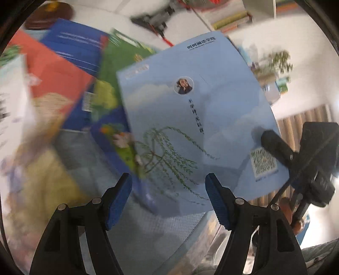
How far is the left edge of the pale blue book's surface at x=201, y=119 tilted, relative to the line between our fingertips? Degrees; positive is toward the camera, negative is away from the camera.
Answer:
-26
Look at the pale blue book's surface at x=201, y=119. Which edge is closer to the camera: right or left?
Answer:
Right
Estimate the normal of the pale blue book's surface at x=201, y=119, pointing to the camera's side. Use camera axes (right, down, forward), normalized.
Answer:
x=-0.41, y=0.06, z=-0.91
